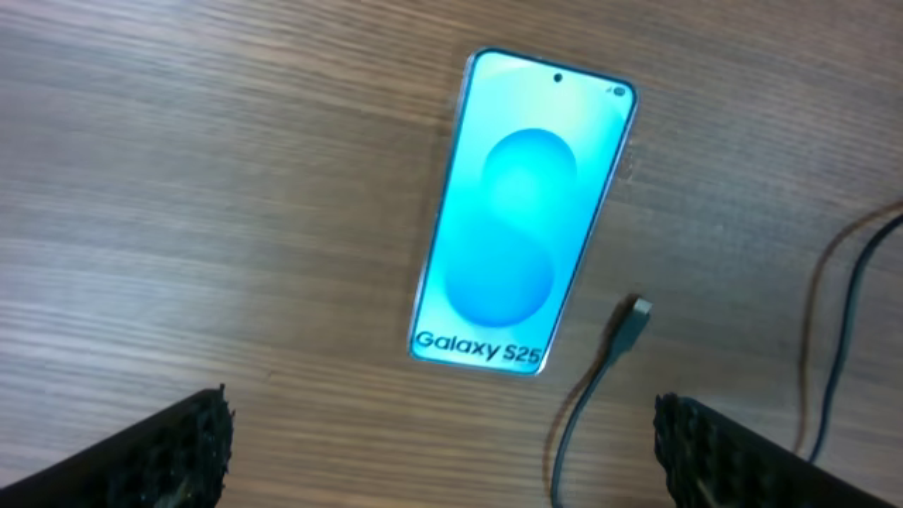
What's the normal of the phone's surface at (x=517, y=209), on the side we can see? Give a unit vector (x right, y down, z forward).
(0.04, 0.37, -0.93)
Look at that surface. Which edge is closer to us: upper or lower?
The upper edge.
